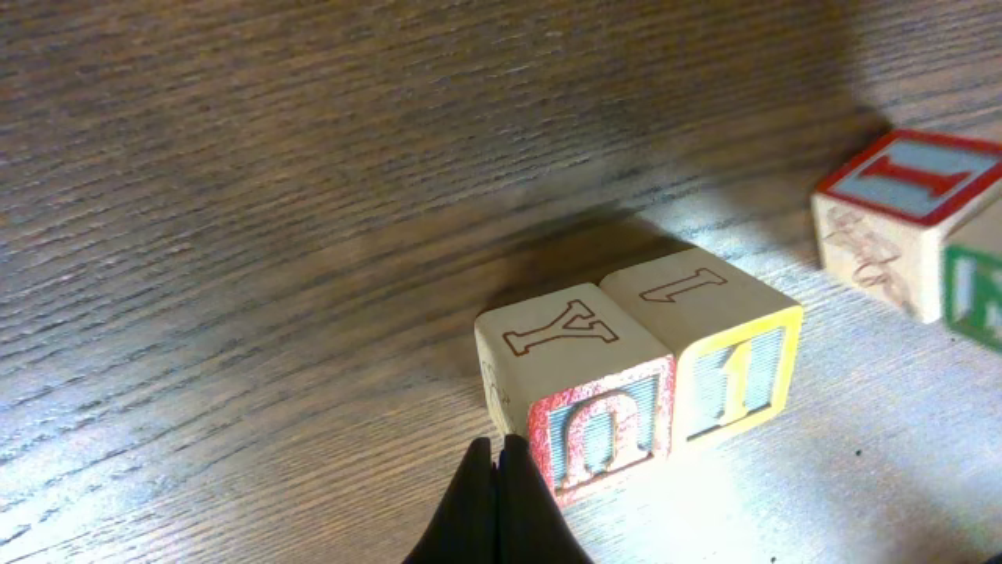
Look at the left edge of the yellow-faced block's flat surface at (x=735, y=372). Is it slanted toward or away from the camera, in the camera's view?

toward

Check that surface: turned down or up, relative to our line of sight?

down

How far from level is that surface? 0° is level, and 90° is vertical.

5 degrees

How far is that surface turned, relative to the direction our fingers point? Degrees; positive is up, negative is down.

5

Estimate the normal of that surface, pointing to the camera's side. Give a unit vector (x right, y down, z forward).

[0.35, 0.34, -0.87]

